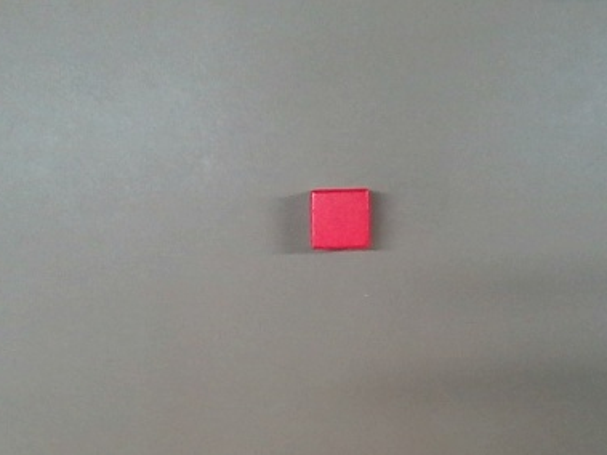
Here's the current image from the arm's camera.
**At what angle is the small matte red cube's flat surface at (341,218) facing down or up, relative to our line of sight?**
Up by 5°

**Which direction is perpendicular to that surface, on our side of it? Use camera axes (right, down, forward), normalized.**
(-0.05, -0.07, -1.00)

